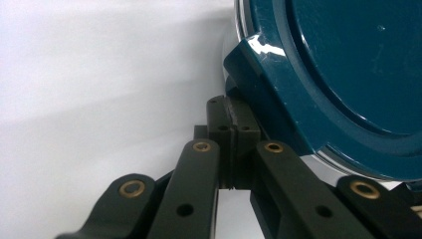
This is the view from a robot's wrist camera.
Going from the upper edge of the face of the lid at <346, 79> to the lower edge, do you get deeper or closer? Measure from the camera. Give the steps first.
Normal (right, down, forward): x=0.22, y=-0.12, z=-0.97
Result: Closer

